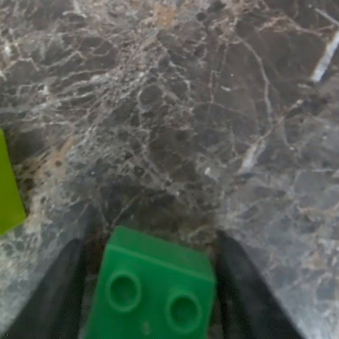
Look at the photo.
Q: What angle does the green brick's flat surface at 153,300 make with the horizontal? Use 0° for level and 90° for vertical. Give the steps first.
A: Normal (right, down, forward): x=0.01, y=0.09, z=-1.00
Up: x=0.01, y=0.10, z=-1.00
Result: 0 degrees
